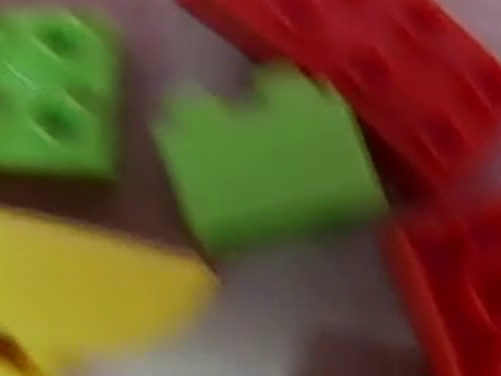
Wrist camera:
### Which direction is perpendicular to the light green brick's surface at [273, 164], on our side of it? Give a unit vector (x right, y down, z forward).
(0.03, -0.19, -0.98)

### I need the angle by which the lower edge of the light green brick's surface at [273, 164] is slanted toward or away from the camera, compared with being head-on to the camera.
Toward by 13°

